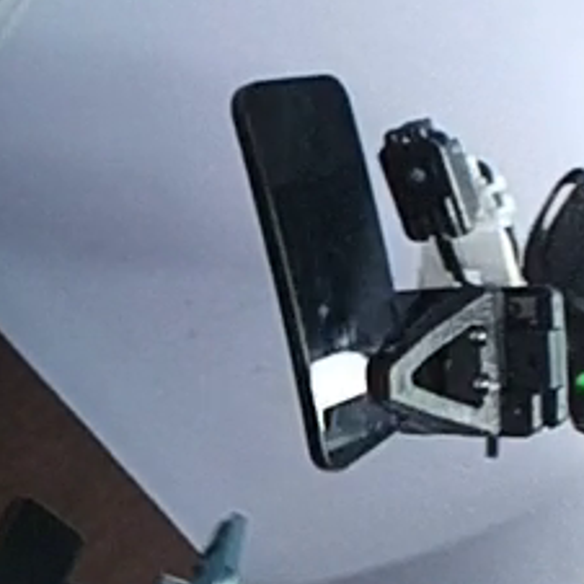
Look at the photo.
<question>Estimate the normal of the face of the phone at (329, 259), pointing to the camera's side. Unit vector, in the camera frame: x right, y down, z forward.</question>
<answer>(0.76, -0.06, -0.65)</answer>
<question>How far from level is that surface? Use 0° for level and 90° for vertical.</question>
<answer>41 degrees</answer>
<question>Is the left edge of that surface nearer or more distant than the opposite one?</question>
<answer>Nearer</answer>
